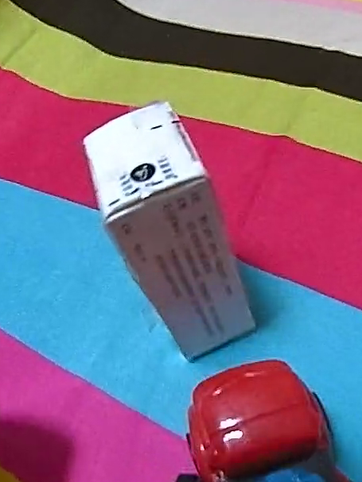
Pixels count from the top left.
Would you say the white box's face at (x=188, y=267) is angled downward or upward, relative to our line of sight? down
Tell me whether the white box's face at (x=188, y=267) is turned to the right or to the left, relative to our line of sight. right
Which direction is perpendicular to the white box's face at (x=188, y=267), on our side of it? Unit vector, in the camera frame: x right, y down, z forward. [0.29, 0.70, -0.65]
